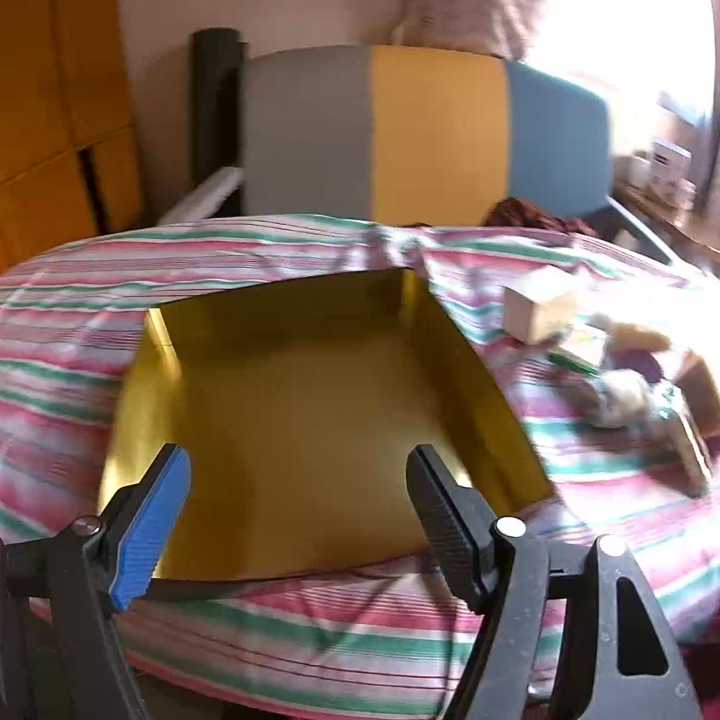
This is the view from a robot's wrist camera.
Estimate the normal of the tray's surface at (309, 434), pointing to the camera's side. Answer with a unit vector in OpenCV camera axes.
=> (0.03, -0.73, -0.68)
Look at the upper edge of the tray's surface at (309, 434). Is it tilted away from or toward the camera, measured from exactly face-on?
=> away
